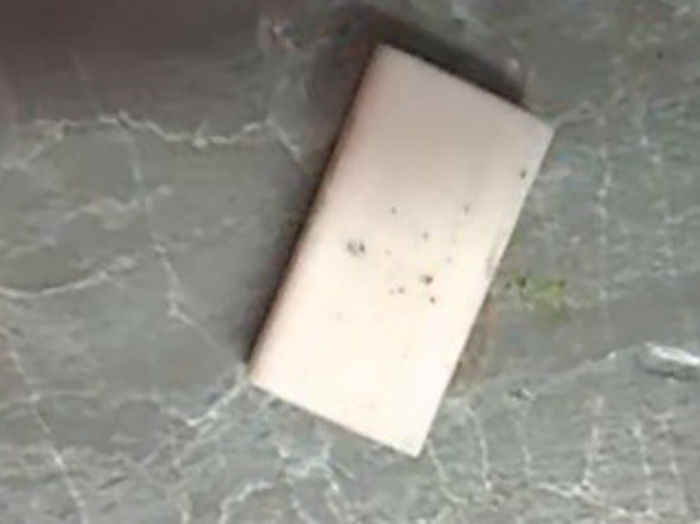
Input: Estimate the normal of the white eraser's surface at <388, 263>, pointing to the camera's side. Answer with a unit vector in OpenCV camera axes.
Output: (0.10, 0.08, -0.99)
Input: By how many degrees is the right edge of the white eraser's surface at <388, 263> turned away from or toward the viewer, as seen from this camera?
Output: 7 deg away
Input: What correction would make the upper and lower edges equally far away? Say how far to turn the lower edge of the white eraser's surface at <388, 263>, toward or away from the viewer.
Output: Turn it 5 deg toward the viewer
